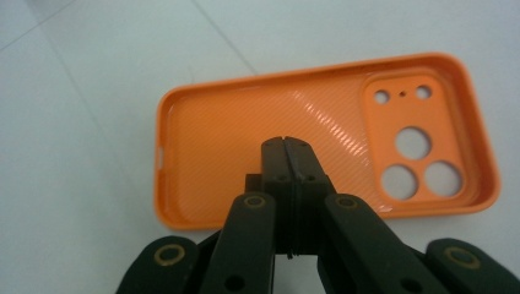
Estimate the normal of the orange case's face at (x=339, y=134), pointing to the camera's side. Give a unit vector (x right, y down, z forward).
[-0.11, -0.22, -0.97]

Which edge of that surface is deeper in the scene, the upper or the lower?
upper

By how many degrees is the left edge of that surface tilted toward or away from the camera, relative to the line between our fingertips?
away by 7 degrees

